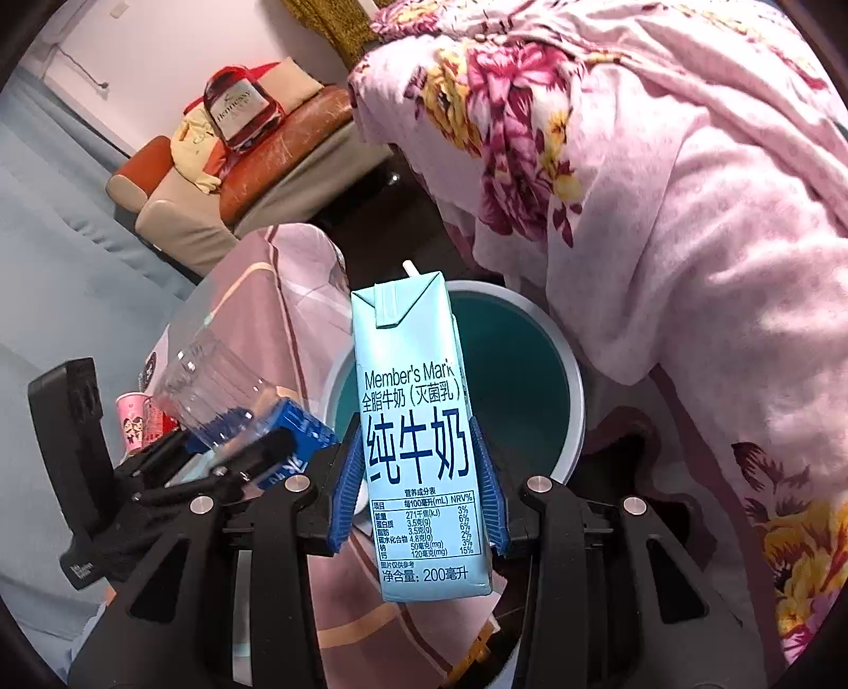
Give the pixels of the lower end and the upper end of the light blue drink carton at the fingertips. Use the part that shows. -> (432, 602) and (401, 274)
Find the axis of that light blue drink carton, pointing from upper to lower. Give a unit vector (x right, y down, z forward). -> (0.10, 0.94, -0.34)
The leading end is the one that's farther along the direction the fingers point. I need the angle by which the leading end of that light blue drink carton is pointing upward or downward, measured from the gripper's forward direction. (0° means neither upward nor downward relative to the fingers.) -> 55 degrees upward
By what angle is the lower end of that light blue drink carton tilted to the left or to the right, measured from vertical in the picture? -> 5 degrees to the right
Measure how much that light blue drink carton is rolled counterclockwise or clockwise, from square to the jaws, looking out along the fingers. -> 7 degrees counterclockwise
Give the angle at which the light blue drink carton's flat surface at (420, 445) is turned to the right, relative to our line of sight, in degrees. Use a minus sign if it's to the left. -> -6
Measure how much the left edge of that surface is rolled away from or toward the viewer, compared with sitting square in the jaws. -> 7 degrees away from the viewer
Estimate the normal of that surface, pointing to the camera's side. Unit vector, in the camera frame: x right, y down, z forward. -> (-0.10, -0.33, -0.94)
